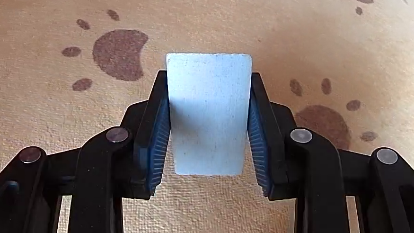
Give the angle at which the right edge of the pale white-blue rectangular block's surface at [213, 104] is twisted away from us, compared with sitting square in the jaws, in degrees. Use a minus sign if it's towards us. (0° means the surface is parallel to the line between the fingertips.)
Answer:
0
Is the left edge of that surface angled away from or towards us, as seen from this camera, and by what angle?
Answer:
towards by 2 deg
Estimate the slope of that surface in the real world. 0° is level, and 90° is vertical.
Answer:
62 deg
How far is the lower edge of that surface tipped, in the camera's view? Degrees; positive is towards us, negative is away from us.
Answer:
-33
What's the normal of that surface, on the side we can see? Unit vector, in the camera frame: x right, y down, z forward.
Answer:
x=0.00, y=0.58, z=-0.81
